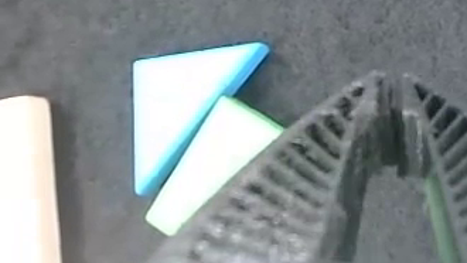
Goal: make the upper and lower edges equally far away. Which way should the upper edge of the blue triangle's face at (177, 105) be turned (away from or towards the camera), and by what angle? turn it 5° towards the camera
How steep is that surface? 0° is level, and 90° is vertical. 1°
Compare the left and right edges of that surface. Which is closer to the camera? right
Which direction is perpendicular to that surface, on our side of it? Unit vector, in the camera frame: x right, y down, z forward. x=-0.37, y=-0.04, z=-0.93
